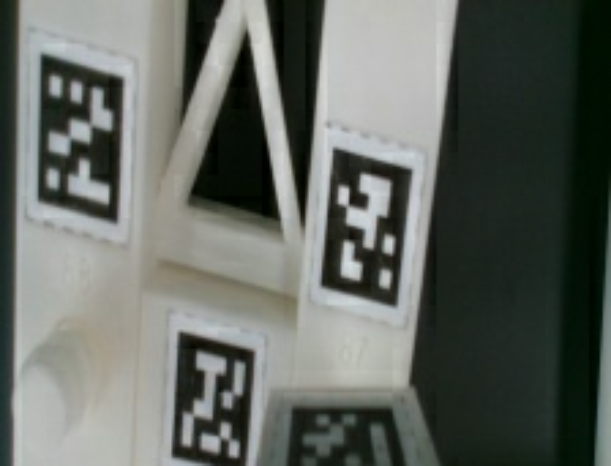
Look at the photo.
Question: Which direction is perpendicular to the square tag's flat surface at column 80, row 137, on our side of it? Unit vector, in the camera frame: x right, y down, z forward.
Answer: x=0.04, y=0.14, z=-0.99

